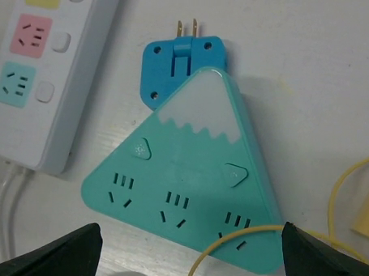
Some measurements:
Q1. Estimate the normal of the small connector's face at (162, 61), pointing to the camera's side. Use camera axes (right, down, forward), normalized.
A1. x=-0.31, y=-0.24, z=-0.92

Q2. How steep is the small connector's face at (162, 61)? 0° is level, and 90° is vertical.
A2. 1 degree

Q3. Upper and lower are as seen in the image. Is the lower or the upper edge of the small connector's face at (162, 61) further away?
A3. the upper edge

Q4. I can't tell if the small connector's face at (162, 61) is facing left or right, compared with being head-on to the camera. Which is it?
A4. left

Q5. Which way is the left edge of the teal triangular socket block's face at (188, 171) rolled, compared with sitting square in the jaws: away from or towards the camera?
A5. away from the camera

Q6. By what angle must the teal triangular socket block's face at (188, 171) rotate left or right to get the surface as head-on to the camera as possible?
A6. turn it 21 degrees right

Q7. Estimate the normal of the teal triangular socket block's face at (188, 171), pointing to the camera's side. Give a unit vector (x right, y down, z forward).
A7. x=-0.37, y=-0.05, z=-0.93

